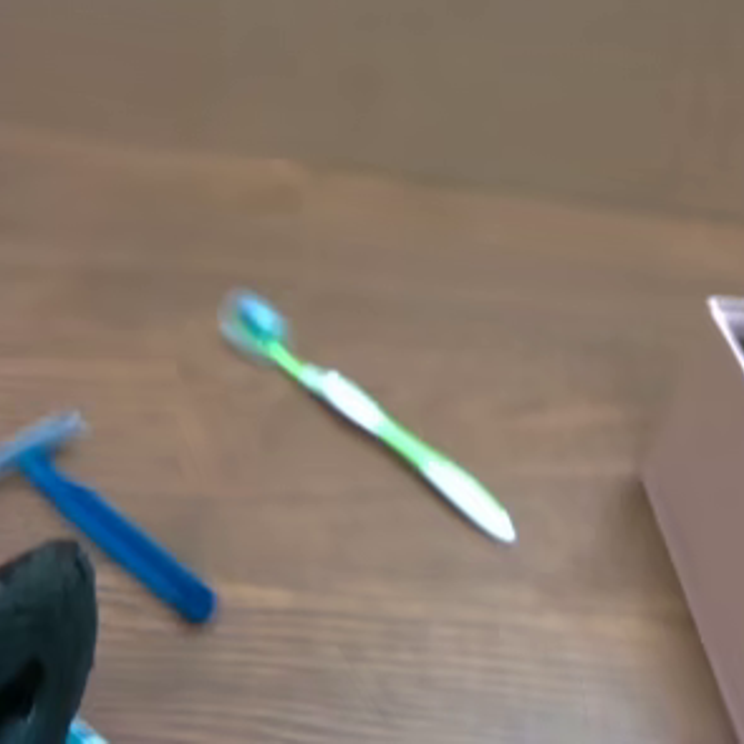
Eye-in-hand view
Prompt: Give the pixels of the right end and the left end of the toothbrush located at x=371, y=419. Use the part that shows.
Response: x=520, y=532 and x=220, y=305

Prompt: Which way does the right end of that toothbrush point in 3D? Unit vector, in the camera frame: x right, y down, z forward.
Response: [0.66, 0.48, -0.58]

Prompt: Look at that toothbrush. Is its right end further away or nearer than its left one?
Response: nearer

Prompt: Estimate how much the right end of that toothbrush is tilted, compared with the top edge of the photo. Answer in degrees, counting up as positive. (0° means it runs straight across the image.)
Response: -37

